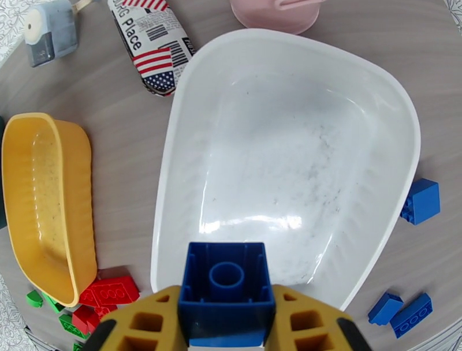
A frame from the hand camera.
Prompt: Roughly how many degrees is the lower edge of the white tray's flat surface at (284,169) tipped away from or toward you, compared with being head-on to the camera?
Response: 7° away

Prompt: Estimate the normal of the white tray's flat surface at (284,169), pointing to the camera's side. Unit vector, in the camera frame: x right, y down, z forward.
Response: [-0.12, 0.15, -0.98]

